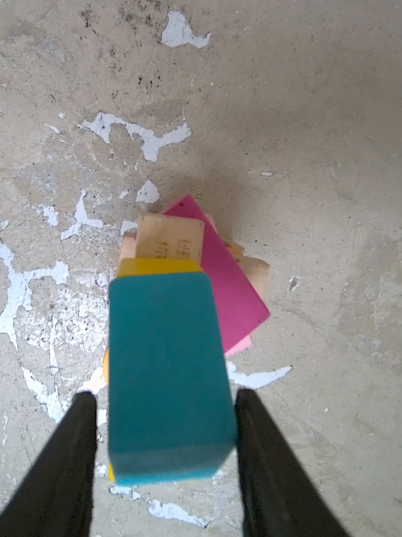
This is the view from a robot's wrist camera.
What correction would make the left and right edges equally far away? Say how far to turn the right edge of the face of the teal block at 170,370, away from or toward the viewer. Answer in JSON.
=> {"turn": "toward", "degrees": 2}
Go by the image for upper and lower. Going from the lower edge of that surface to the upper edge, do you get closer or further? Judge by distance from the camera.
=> Further.
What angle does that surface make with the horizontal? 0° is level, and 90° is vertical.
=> 44°.
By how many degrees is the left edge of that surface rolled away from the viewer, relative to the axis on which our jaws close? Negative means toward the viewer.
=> -1
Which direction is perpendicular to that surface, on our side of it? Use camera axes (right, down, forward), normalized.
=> [0.10, -0.54, -0.84]
